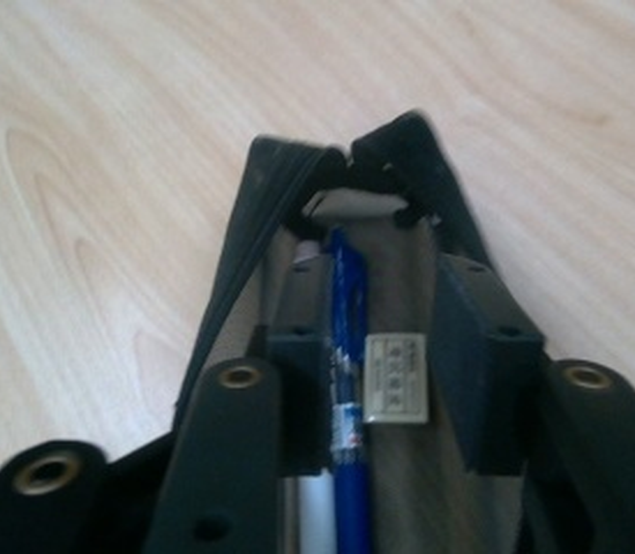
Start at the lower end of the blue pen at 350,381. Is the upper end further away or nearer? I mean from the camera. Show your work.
Ends: upper 351,229; lower 349,552
Axis, lower to upper (right, down, forward): (0.03, -0.92, 0.38)
Result: further away
